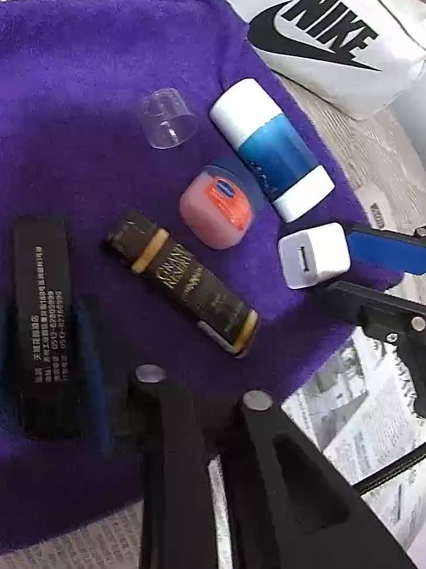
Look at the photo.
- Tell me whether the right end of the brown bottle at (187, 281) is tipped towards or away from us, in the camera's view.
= Away
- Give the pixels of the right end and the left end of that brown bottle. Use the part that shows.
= (252, 344) and (119, 219)
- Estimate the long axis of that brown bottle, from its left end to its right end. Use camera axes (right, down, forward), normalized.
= [0.70, 0.65, 0.31]
